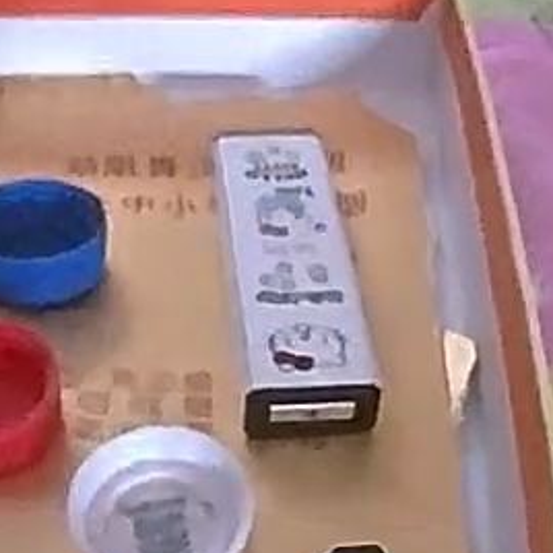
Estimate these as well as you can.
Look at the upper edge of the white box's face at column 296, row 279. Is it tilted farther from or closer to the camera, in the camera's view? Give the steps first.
Normal (right, down, forward): (0.04, -0.74, -0.68)
Result: farther from the camera
